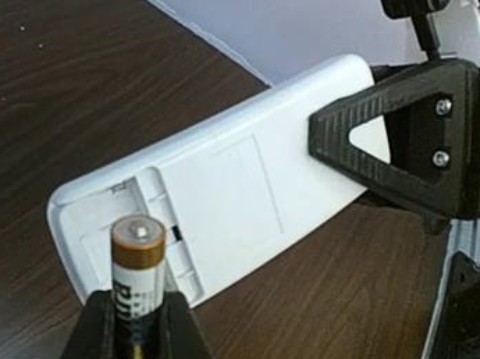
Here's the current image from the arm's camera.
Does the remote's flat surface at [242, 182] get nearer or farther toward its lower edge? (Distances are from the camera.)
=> farther
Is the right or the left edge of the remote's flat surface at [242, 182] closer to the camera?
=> left
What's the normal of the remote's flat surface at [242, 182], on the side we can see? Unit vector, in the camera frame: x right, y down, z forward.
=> x=0.55, y=0.13, z=-0.83
